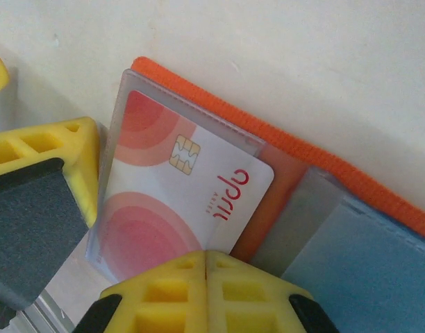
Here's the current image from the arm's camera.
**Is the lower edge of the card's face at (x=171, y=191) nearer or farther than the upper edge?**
Farther

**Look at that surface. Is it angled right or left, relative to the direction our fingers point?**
Left

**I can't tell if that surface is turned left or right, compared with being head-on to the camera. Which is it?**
Left

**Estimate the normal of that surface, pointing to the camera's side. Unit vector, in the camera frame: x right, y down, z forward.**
x=-0.45, y=0.24, z=-0.86

